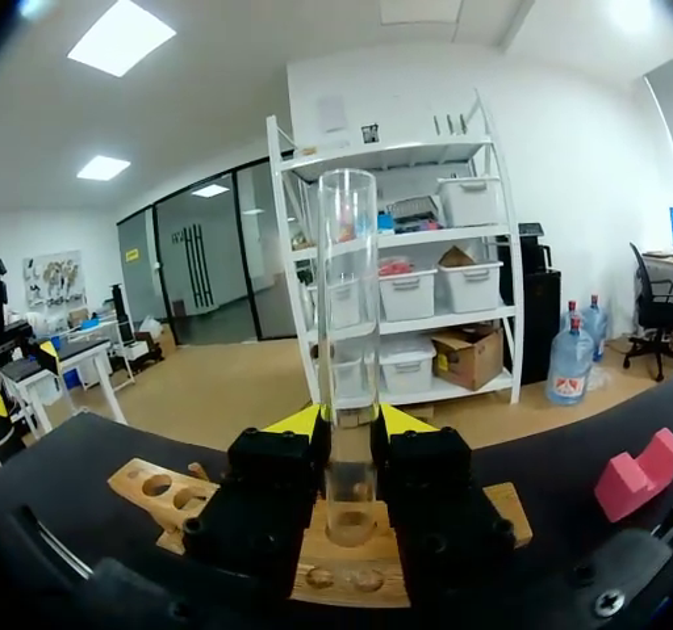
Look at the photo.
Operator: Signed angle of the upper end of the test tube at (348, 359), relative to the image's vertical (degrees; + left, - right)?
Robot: 1
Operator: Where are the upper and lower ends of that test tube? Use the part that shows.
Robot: (347, 169) and (353, 546)
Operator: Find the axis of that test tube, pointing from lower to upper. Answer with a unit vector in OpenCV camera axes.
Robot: (-0.01, -1.00, 0.06)
